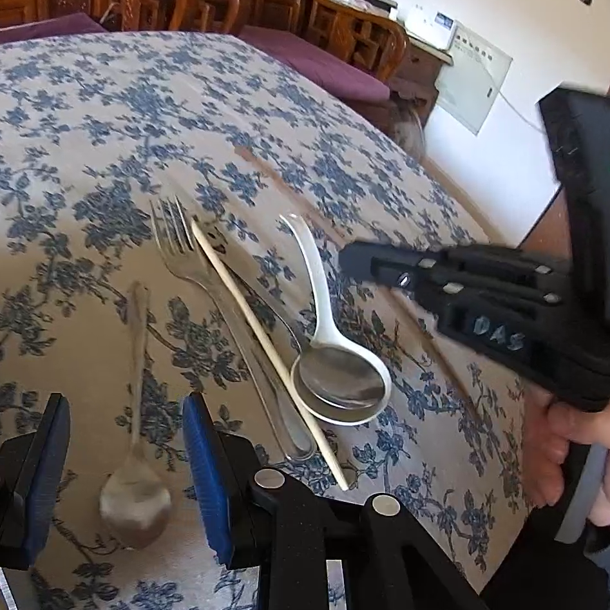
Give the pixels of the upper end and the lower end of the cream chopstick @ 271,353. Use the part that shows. 187,219 and 345,491
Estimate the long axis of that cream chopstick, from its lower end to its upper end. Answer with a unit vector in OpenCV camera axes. (-0.54, -0.78, 0.31)
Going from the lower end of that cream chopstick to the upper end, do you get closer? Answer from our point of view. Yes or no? No
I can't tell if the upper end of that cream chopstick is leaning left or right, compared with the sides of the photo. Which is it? Left
